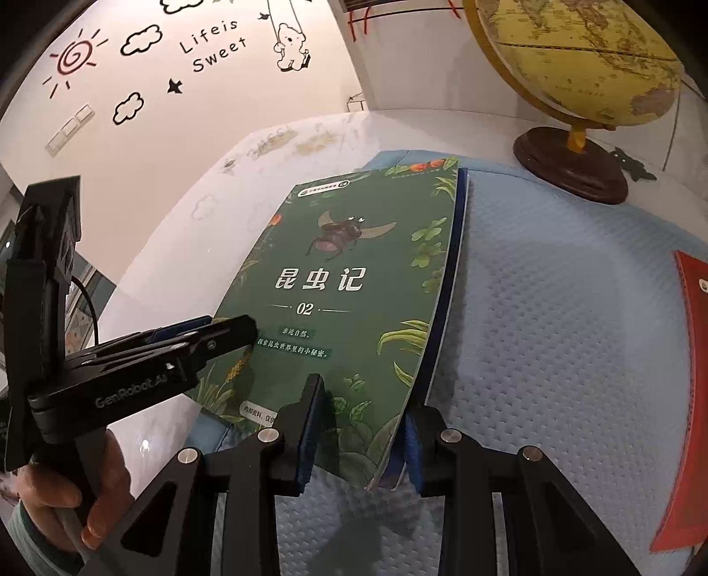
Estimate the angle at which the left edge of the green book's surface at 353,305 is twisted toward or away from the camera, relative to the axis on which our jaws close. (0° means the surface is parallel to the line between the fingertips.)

Away by 22 deg.

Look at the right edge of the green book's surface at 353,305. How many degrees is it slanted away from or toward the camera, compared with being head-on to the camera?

Toward by 26 deg.

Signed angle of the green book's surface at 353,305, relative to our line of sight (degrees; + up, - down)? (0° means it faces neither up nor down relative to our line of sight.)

33

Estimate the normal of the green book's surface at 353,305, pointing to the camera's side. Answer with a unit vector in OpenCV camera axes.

(-0.38, -0.54, -0.75)

